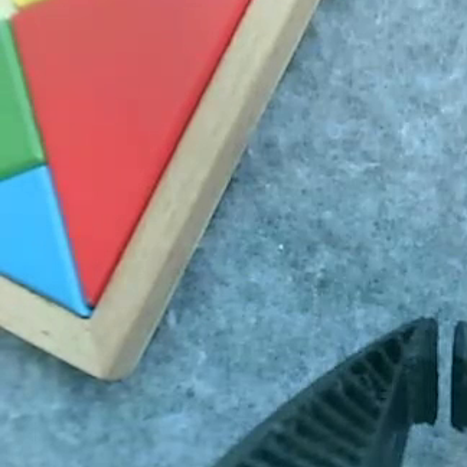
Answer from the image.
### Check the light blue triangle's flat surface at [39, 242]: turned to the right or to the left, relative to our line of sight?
To the left.

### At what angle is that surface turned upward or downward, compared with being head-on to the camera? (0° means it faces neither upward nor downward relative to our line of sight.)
Upward by 6°.

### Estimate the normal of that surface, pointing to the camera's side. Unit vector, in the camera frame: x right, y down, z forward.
[-0.41, -0.10, -0.90]

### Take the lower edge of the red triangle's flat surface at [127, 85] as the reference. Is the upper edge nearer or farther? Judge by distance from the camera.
Farther.

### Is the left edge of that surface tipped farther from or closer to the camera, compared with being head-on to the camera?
Farther from the camera.

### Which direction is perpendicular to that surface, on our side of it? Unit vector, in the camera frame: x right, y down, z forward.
[-0.39, -0.10, -0.91]

